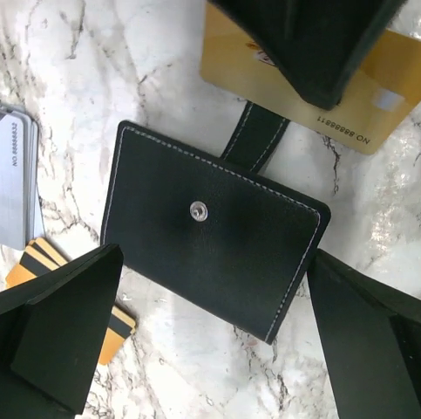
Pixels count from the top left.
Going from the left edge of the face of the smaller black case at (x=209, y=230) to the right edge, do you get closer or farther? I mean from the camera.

Closer

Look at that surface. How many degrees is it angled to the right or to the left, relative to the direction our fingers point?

22° left

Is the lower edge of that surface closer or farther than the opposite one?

Farther

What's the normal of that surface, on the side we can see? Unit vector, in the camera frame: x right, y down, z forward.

x=-0.37, y=0.30, z=-0.88

